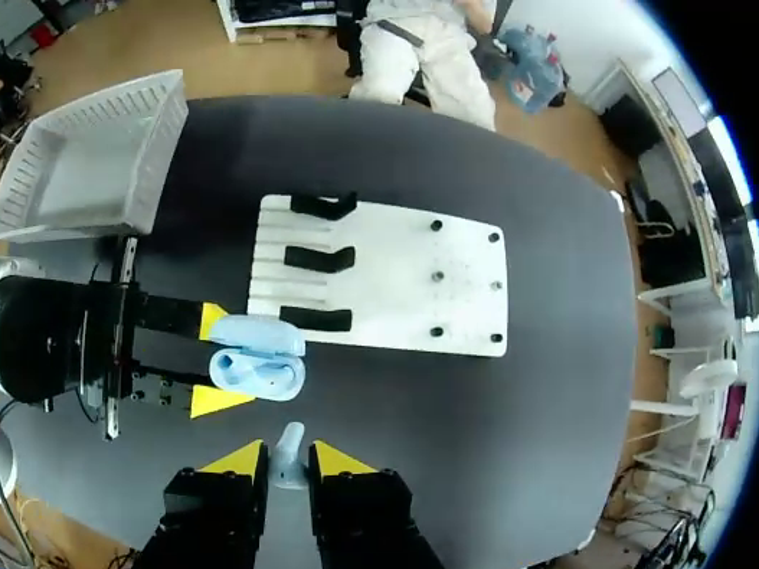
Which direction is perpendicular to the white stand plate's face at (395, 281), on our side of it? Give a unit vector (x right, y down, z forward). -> x=0.21, y=-0.21, z=-0.95
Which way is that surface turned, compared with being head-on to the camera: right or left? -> Right.
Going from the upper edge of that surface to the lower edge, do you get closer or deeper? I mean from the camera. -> Closer.
